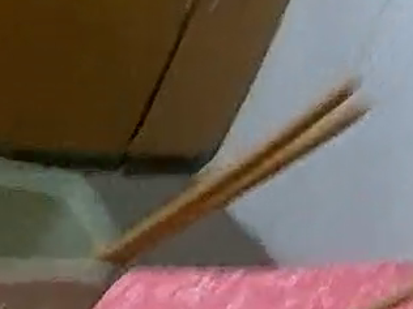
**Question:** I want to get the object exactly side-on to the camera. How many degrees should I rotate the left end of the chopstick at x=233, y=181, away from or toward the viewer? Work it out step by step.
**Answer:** Ends: left x=97, y=261; right x=362, y=93
Axis, right to left (right, down, forward): x=-0.85, y=0.50, z=0.13
Result: Turn it 7° toward the viewer

